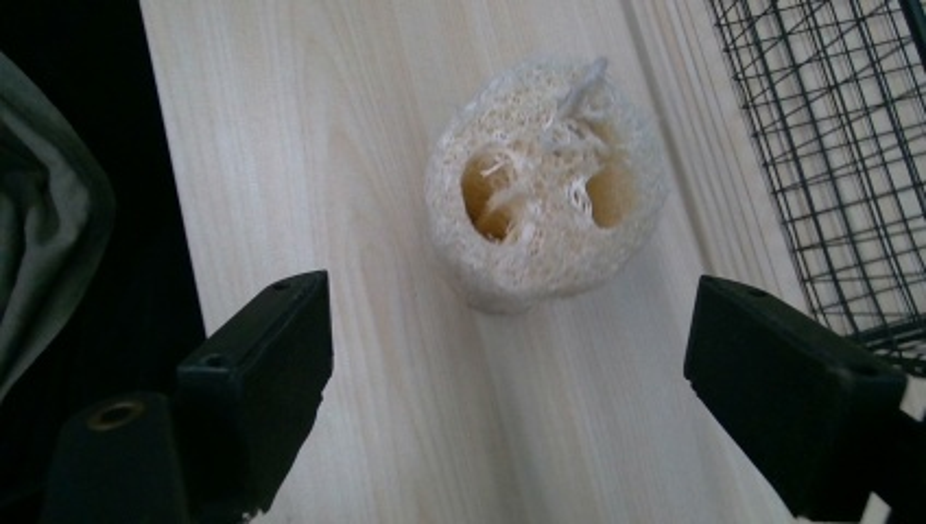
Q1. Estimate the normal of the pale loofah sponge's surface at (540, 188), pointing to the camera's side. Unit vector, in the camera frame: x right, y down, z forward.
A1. x=-0.04, y=0.05, z=-1.00

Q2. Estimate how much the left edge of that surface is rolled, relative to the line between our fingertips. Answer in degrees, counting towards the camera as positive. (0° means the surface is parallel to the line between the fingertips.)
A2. -2

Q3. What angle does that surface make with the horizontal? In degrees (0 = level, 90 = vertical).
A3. 10 degrees.

